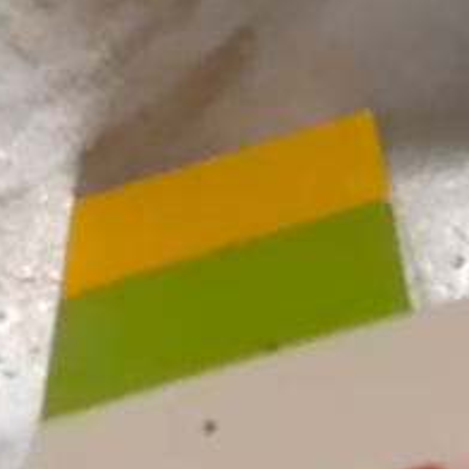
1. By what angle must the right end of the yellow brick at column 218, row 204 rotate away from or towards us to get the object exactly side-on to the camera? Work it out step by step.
Ends: right column 383, row 154; left column 51, row 254
Axis, left to right (right, down, forward): x=0.96, y=-0.27, z=-0.07
Result: turn it away from us by 4 deg
